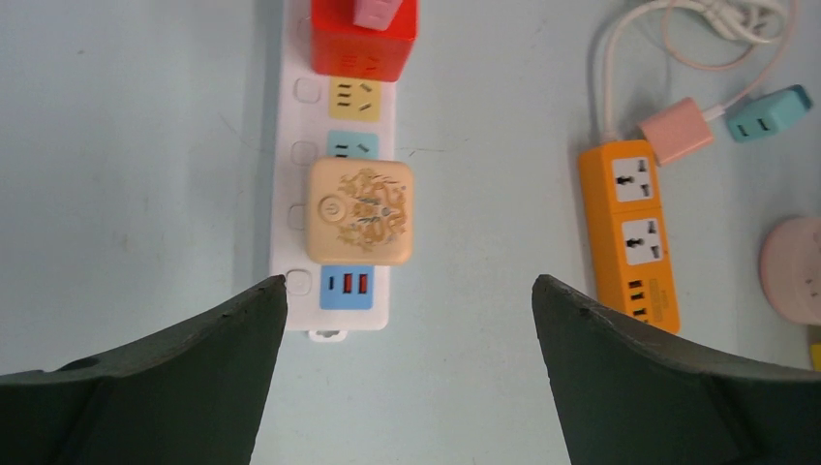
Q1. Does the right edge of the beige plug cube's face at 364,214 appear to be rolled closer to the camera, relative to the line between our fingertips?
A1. No

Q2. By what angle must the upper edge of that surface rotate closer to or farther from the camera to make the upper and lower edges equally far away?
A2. Turn it closer to the camera by 5°

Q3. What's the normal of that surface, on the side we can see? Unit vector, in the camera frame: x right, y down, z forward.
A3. [0.23, -0.04, -0.97]

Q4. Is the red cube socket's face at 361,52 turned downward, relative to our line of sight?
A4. Yes

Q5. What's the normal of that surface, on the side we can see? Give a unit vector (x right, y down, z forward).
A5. [-0.01, 1.00, -0.05]

